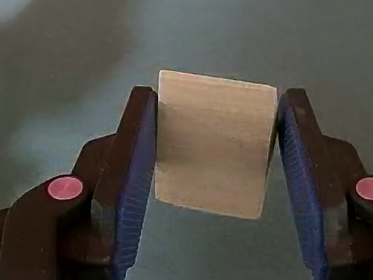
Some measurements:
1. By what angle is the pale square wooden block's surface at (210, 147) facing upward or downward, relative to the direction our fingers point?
10 degrees up
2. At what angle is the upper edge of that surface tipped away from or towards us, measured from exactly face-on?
26 degrees towards
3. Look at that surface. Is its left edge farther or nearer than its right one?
farther
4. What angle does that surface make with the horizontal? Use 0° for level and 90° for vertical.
52 degrees
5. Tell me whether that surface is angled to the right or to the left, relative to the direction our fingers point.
left
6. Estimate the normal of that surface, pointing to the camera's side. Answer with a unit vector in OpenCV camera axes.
(-0.29, 0.41, -0.87)
